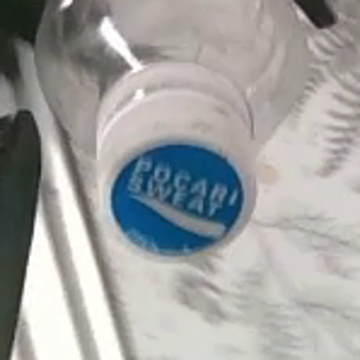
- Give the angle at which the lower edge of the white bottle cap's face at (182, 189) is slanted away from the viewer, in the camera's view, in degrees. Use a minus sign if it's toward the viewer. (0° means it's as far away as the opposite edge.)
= 30
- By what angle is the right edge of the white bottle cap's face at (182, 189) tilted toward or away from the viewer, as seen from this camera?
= 5° away
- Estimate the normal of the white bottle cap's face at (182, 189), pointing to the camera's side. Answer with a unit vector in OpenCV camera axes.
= (0.07, 0.49, -0.87)
